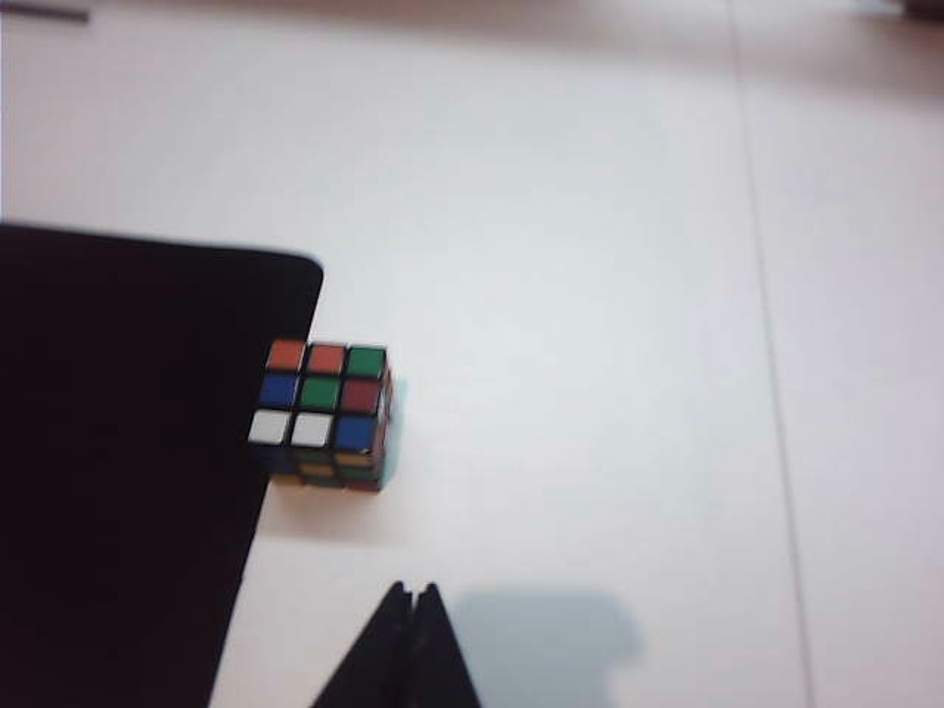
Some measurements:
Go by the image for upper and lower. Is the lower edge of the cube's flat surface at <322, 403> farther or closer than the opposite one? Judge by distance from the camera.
closer

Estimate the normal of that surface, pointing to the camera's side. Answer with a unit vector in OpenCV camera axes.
[0.03, -0.50, -0.87]

